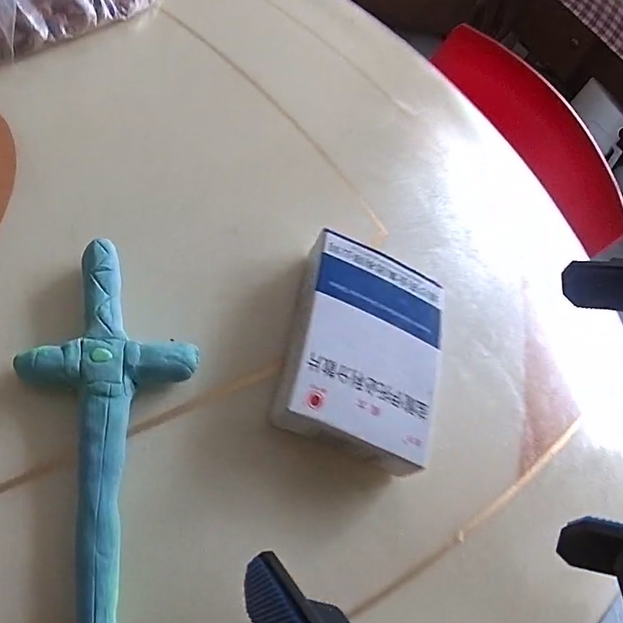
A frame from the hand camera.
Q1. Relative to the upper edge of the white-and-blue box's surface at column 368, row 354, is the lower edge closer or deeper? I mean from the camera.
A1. Closer

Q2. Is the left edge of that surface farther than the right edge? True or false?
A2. False

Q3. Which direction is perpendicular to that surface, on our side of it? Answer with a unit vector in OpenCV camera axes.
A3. x=0.36, y=-0.45, z=-0.82

